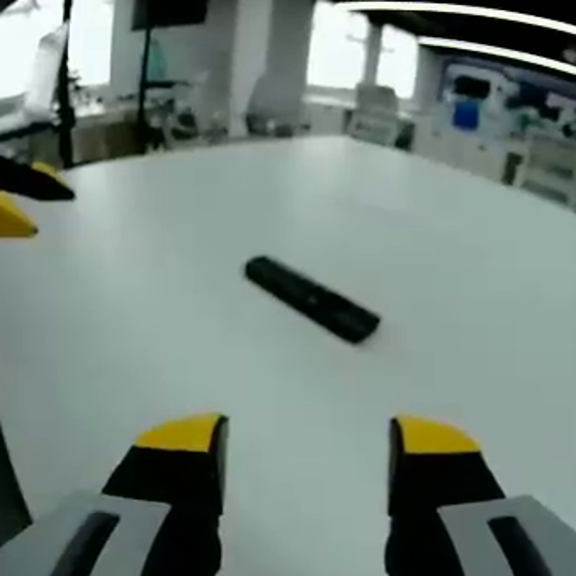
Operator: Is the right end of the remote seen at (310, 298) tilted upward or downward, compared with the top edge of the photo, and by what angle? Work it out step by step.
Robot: Ends: right (374, 334); left (246, 262)
Result: down by 30 degrees
